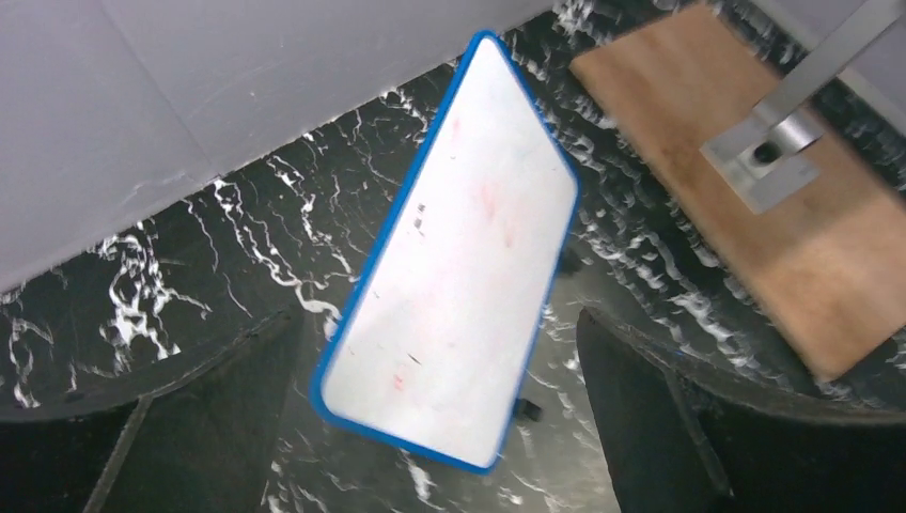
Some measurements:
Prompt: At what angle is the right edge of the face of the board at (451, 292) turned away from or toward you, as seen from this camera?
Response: 52 degrees away

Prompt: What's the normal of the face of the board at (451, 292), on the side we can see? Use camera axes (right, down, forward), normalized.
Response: x=0.78, y=0.06, z=-0.62

